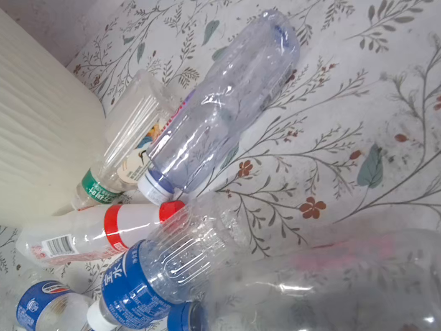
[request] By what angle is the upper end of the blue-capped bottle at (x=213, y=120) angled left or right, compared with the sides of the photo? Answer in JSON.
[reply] {"direction": "right", "degrees": 40}
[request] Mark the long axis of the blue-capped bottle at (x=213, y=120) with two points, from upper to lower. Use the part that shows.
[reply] (x=292, y=26) and (x=148, y=198)
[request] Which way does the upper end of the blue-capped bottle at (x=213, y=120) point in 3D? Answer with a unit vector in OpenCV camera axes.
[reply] [0.70, -0.71, -0.06]
